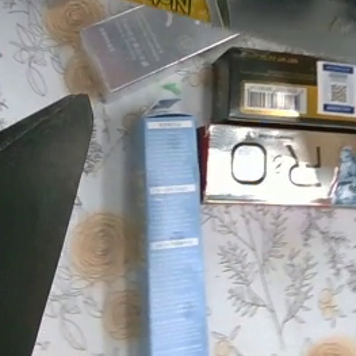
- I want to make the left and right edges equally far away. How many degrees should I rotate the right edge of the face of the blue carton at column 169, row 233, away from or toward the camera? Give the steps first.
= Normal (right, down, forward): x=0.22, y=-0.04, z=-0.97
Result: turn it 12 deg toward the camera
